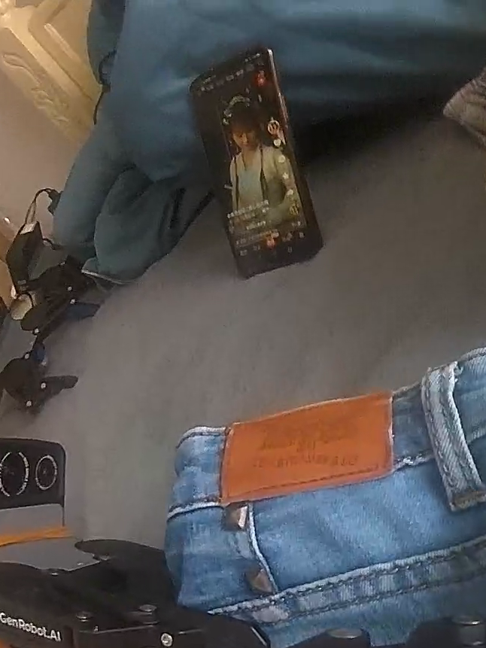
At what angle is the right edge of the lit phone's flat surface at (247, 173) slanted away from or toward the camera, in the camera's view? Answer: 34 deg toward
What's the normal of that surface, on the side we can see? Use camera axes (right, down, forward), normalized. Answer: x=-0.53, y=0.40, z=-0.75
